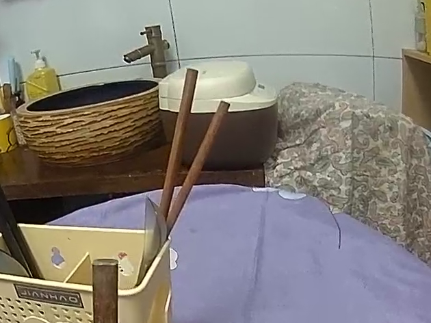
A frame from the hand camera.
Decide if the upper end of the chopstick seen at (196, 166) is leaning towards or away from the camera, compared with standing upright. Away.
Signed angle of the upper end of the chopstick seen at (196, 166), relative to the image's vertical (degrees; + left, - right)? -25
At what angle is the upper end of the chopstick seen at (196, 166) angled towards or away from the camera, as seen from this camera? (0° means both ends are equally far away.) Towards by 6 degrees.
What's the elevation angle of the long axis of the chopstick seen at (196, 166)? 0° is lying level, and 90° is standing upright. 57 degrees.
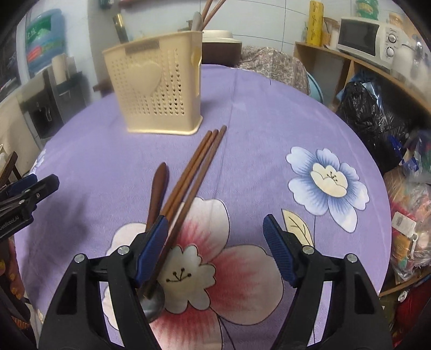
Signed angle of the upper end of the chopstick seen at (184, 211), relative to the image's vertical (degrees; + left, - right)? -25
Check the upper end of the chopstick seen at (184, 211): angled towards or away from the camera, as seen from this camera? Away.
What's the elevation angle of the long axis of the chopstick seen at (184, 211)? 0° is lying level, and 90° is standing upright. 0 degrees.
